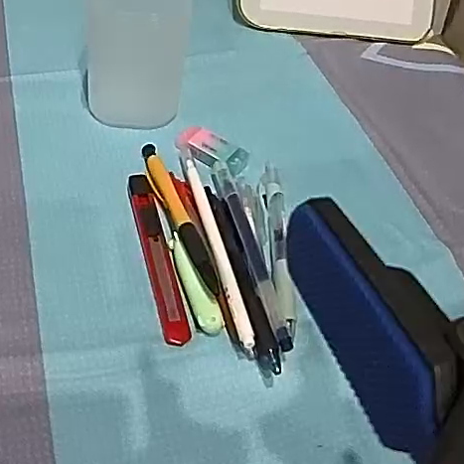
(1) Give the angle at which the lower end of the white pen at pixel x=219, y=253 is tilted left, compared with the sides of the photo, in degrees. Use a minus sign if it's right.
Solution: -18
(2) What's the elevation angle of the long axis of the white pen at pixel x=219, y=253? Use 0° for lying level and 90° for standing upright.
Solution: 3 degrees
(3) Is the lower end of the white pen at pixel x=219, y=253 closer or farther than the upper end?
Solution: closer
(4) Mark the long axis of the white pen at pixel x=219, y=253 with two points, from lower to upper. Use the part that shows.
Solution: x=250, y=353 and x=185, y=154
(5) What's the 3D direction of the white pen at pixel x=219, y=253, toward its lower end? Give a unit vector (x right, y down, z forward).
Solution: x=0.28, y=0.72, z=-0.64
